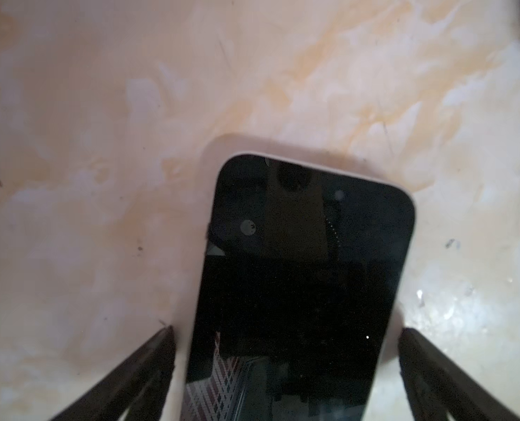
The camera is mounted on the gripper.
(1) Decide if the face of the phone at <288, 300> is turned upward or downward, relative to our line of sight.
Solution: down
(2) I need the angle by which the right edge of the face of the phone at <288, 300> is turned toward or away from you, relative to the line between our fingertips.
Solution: 0°
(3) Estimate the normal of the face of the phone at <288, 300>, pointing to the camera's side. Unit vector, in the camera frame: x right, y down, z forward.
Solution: (-0.10, 0.15, -0.98)
